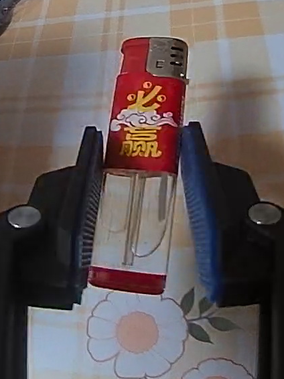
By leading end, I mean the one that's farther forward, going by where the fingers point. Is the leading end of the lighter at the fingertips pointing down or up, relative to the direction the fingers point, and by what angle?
44 degrees up
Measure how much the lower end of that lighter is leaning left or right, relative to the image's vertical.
7 degrees left
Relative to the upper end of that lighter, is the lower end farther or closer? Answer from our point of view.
Closer
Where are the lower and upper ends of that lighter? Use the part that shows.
x=126, y=291 and x=156, y=36
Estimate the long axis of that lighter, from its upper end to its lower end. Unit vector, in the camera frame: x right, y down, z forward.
x=-0.11, y=0.98, z=-0.18
